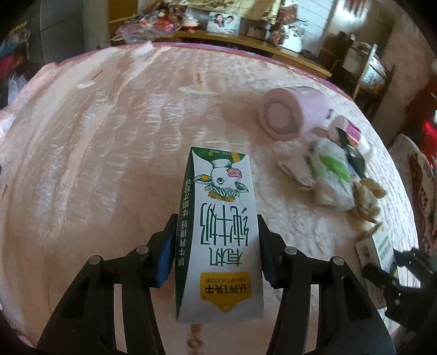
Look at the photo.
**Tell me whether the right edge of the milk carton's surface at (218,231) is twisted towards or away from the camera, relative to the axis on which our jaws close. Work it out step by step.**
Normal (right, down, forward): x=0.20, y=-0.57, z=-0.80
Line between the fingertips: x=1.00, y=0.01, z=0.03
Result: Away

